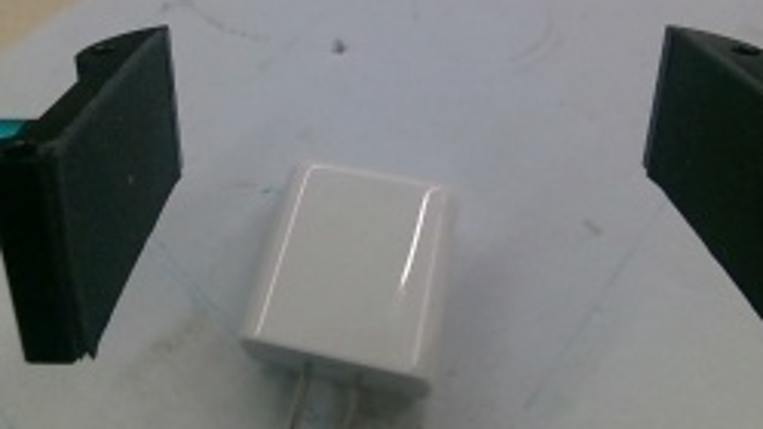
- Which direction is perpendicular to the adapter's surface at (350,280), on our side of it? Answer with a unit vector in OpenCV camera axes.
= x=-0.01, y=-0.40, z=-0.92
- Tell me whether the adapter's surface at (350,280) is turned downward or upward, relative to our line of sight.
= upward
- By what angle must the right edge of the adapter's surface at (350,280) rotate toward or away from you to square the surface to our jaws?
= turn it 3° away from me
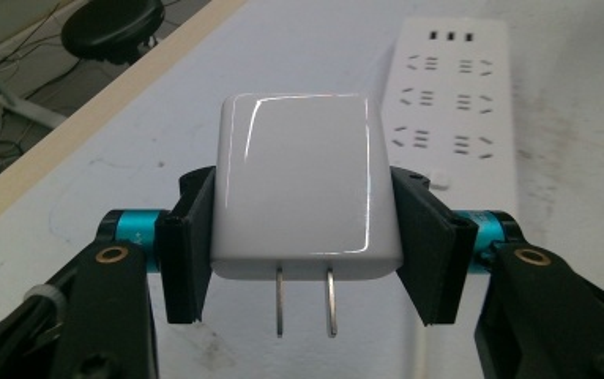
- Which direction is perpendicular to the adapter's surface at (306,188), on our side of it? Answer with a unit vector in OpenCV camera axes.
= x=0.02, y=-0.38, z=-0.92
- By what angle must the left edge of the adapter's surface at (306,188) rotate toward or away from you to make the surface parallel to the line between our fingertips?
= turn it 4° toward me
